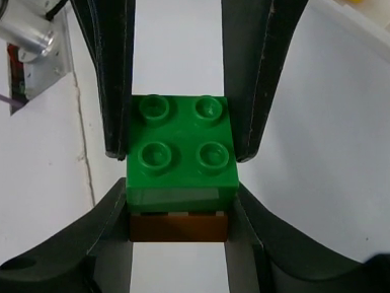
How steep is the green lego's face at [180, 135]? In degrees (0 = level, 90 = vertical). 39 deg.
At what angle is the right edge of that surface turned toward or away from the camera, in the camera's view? Away by 4 deg.
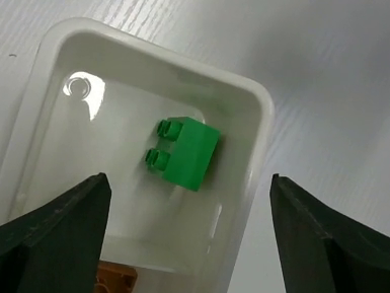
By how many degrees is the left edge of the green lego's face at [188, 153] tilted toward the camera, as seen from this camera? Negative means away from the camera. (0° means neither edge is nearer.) 13
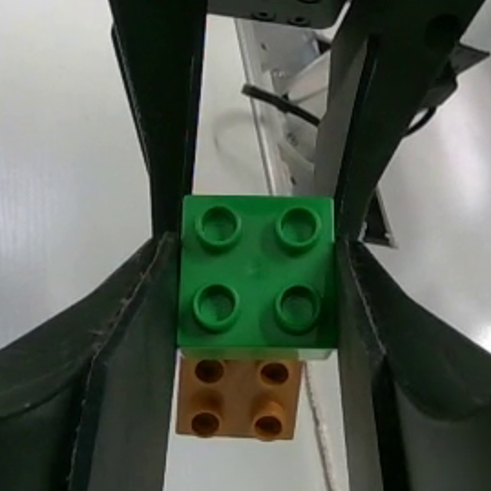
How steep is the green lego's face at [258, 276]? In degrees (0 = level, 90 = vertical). 43 deg.
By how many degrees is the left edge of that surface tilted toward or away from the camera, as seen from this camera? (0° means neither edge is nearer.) Away by 1 deg.
